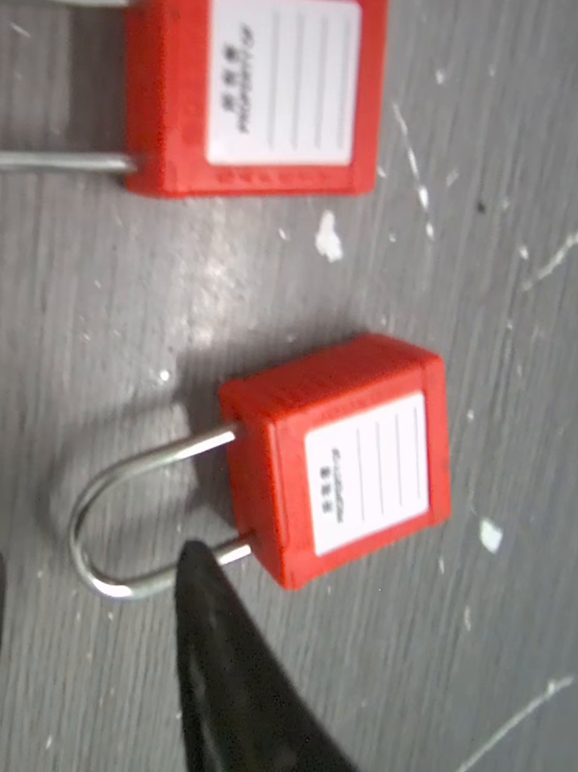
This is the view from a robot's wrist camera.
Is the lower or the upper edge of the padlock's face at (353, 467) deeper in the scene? lower
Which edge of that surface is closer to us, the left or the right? left
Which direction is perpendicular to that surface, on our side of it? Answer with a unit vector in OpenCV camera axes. [0.56, 0.31, -0.76]
